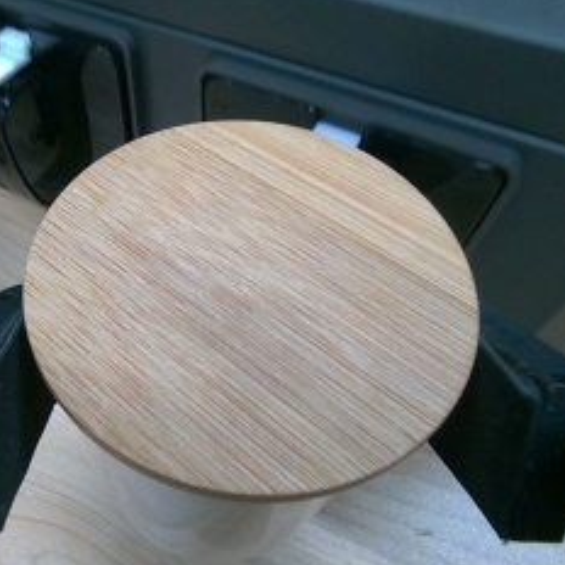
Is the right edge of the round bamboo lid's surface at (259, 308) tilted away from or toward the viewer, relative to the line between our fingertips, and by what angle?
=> Toward by 1°.
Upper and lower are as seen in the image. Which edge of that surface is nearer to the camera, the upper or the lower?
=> Lower.
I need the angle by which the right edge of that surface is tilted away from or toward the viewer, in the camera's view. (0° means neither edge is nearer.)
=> Away by 8°.
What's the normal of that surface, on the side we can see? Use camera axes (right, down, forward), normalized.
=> x=0.15, y=-0.52, z=-0.84
